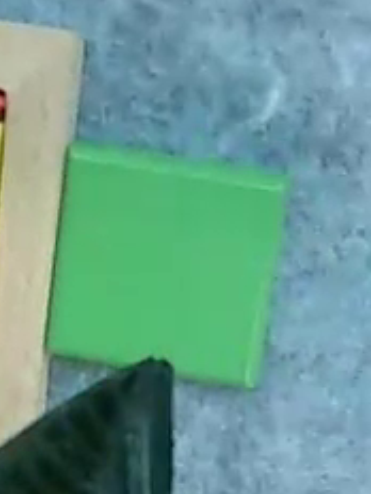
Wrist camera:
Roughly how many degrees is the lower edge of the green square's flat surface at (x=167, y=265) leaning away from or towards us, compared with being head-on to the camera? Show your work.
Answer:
Normal (right, down, forward): [-0.13, 0.24, -0.96]
Result: away by 15 deg
